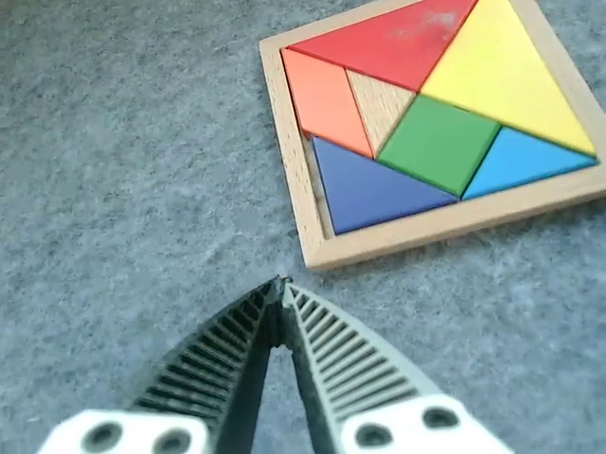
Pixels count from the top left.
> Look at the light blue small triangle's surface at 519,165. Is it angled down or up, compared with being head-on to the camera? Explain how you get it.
Normal (right, down, forward): [-0.24, -0.35, -0.91]
Result: Up
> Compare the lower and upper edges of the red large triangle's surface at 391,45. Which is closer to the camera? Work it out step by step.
Normal (right, down, forward): [-0.24, -0.37, -0.90]
Result: Lower
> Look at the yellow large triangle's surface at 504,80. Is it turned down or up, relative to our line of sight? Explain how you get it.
Normal (right, down, forward): [-0.22, -0.36, -0.90]
Result: Up
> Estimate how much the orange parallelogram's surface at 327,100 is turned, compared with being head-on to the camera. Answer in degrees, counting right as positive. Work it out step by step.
Normal (right, down, forward): [-0.21, -0.37, -0.91]
Result: -12
